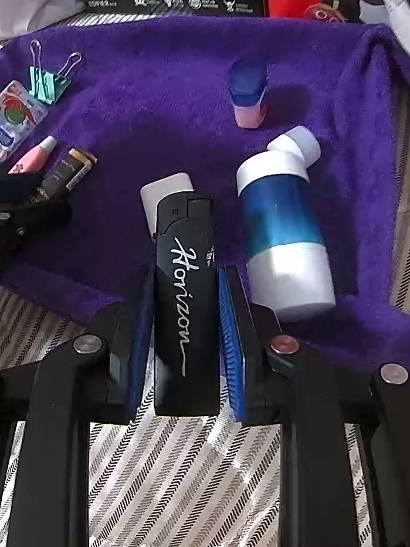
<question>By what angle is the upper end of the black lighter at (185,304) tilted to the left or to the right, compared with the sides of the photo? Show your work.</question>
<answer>Ends: upper (181,192); lower (189,416)
Result: left by 2 degrees</answer>
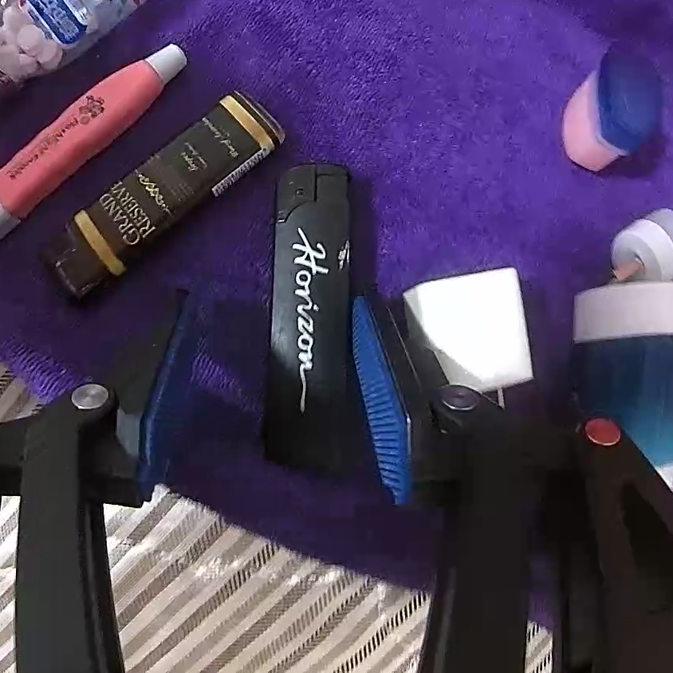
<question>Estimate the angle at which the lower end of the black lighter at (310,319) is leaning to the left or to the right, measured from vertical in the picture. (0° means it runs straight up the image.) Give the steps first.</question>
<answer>Ends: lower (303,472); upper (314,164)
Result: left by 2 degrees</answer>
